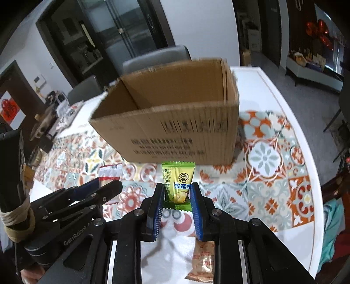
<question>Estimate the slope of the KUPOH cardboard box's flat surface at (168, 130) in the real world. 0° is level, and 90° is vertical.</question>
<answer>89°</answer>
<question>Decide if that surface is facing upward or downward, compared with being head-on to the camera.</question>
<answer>down</answer>
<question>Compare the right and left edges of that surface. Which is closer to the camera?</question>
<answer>right</answer>
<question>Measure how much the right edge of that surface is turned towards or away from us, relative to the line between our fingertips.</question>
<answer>towards by 9°</answer>
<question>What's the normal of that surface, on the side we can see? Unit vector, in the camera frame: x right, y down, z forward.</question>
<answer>[-0.16, 0.83, -0.54]</answer>
